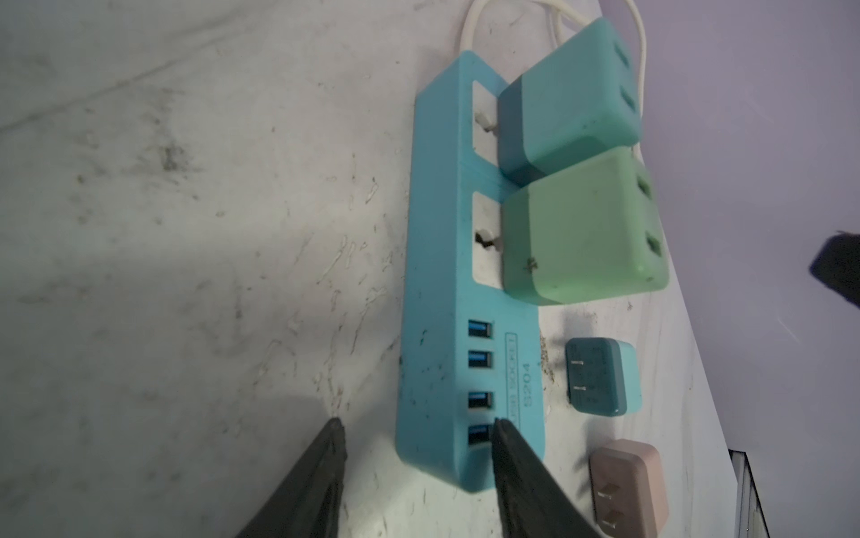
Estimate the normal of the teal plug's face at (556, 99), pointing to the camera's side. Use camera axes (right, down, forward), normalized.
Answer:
[-0.74, -0.20, -0.64]
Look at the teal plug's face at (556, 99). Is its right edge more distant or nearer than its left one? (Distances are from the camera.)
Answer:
nearer
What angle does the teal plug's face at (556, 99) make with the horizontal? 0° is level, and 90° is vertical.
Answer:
87 deg
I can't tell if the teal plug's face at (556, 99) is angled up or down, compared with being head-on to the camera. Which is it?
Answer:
up
